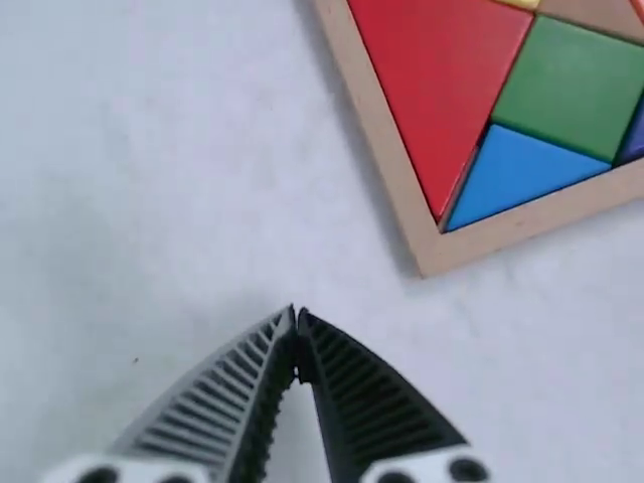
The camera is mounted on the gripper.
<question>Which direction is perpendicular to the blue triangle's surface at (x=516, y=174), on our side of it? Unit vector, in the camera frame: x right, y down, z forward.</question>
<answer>[-0.14, -0.06, -0.99]</answer>
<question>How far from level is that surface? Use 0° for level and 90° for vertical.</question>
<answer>1°</answer>
